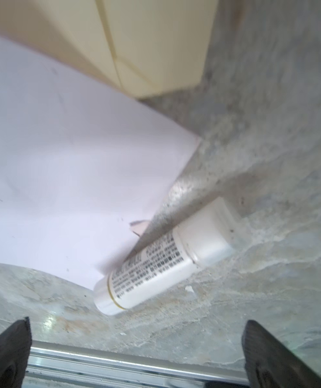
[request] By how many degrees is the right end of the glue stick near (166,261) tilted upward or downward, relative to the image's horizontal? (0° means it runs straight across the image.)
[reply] up by 33 degrees
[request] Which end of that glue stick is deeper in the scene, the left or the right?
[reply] left
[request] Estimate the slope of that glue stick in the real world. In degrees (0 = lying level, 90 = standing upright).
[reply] 1 degree
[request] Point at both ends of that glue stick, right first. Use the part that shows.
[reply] (237,216) and (96,307)
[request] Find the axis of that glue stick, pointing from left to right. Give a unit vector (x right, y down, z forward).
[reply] [0.73, -0.59, -0.36]
